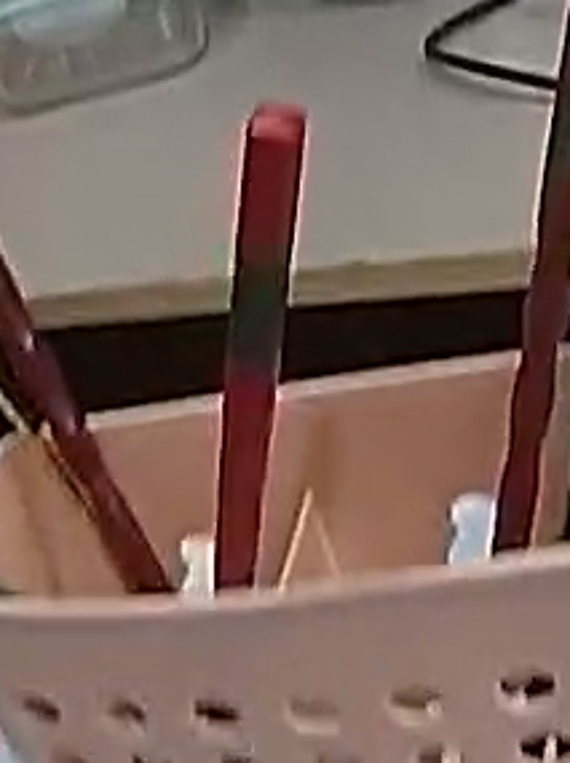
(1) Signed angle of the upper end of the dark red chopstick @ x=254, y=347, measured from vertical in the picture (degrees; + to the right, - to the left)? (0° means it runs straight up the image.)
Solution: 5
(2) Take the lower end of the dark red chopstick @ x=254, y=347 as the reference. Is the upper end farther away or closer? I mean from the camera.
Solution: closer
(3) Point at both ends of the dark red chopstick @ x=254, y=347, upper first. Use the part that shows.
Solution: x=278, y=104 and x=234, y=591
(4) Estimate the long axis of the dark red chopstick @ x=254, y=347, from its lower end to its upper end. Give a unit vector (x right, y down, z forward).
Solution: (0.08, -0.74, -0.67)
